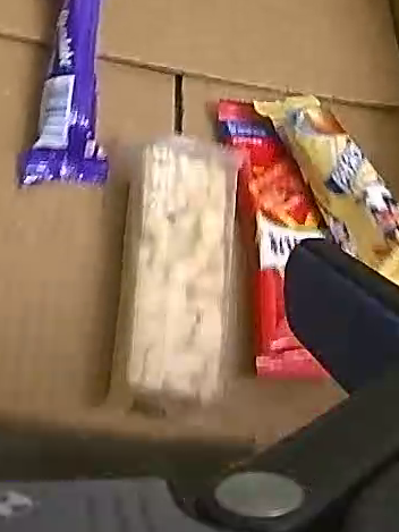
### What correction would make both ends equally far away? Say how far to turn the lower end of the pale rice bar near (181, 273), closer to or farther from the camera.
Turn it farther from the camera by 22 degrees.

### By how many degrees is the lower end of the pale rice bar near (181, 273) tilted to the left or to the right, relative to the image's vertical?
Left by 2 degrees.

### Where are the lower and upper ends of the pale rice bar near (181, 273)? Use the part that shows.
(174, 412) and (184, 134)

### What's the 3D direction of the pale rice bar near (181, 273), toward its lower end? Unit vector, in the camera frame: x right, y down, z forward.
(-0.01, 0.93, -0.37)

